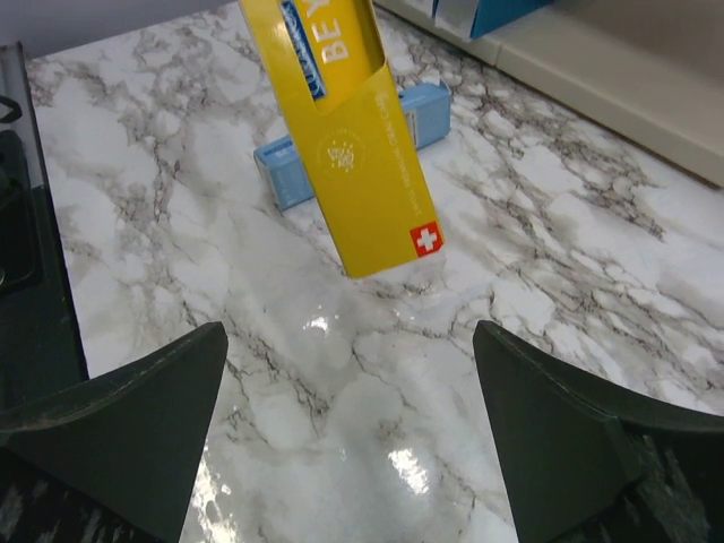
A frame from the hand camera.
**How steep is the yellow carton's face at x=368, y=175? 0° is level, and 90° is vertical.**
51°

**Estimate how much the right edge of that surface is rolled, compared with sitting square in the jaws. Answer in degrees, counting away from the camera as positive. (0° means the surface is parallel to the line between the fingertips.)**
-4

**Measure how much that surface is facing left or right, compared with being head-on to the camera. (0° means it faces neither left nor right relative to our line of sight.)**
3° left

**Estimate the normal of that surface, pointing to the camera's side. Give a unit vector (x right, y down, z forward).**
[-0.07, 0.26, -0.96]

